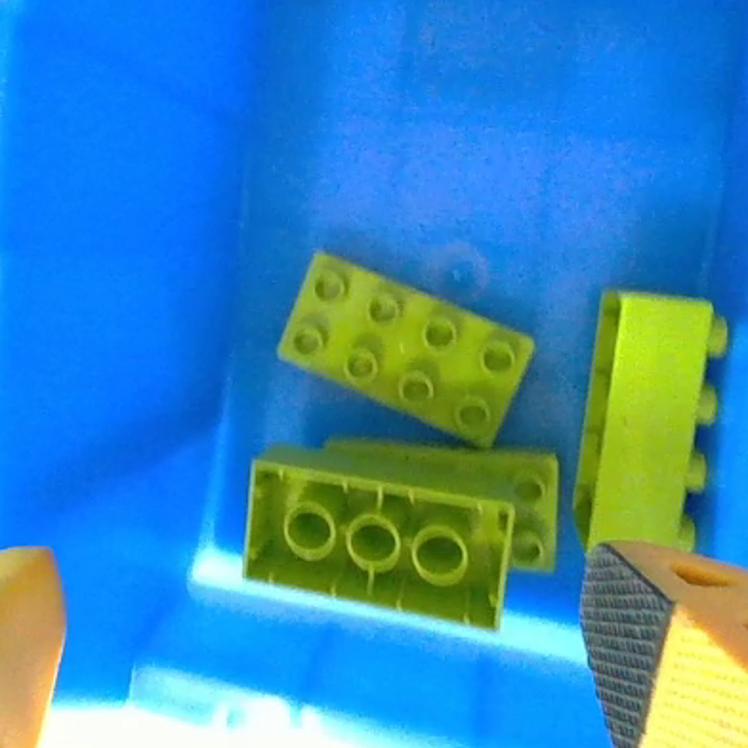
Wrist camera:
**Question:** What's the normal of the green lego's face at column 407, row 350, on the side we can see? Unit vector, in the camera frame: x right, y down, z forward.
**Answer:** x=-0.12, y=0.13, z=-0.98

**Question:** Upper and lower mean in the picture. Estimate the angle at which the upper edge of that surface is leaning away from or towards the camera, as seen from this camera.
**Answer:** 6° towards

